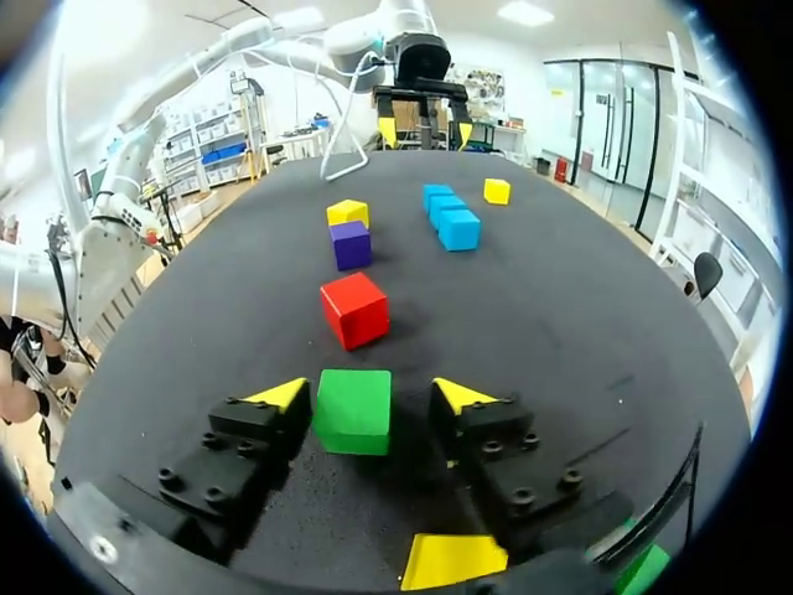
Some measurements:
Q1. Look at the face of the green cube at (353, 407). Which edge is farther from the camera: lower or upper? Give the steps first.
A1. Normal (right, down, forward): (0.05, -0.80, -0.60)
Result: Upper.

